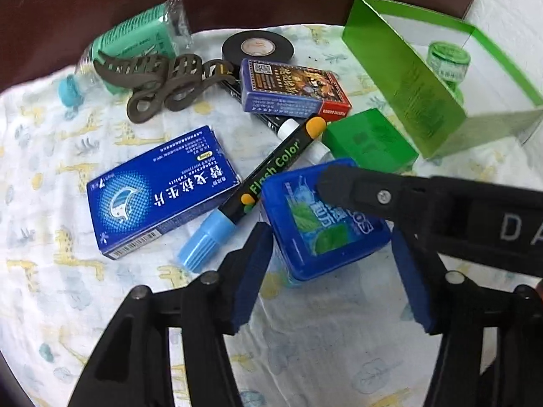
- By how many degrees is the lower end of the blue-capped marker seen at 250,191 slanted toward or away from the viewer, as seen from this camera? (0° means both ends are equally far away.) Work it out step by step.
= Ends: lower 184,268; upper 321,117
Axis, upper to lower (right, down, forward): [-0.63, 0.73, -0.24]
Result: 15 degrees toward
